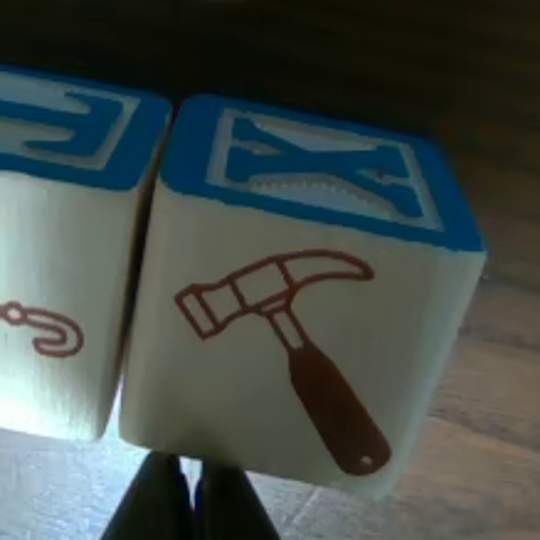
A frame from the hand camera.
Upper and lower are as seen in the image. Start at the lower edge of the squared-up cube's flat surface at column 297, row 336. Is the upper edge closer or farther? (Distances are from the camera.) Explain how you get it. Normal (right, down, forward): (-0.01, 0.46, -0.89)
Result: Closer.
